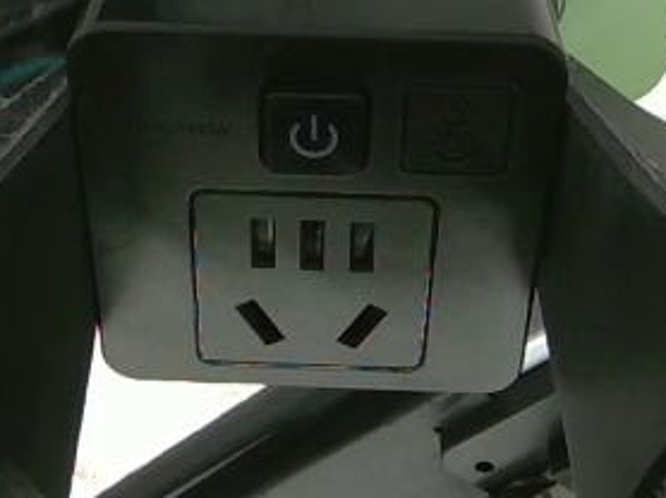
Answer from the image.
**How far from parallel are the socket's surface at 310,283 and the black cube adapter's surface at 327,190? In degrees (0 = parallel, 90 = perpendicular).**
1 degree

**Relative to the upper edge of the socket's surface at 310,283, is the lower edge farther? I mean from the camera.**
yes

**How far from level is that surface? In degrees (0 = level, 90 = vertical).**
6 degrees

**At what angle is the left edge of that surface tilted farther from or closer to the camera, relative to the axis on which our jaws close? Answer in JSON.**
{"direction": "farther", "degrees": 1}

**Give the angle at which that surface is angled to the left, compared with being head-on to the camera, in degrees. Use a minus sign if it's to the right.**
2

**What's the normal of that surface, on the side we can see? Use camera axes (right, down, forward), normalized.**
(-0.01, 0.70, -0.71)

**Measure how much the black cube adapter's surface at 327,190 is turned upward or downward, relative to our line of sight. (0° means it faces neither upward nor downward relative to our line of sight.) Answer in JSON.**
{"direction": "down", "degrees": 40}

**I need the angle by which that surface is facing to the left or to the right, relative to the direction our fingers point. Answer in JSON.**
{"direction": "left", "degrees": 1}

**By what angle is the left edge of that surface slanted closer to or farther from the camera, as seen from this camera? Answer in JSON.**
{"direction": "farther", "degrees": 1}

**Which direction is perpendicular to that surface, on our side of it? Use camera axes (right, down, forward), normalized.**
(-0.01, 0.69, -0.73)

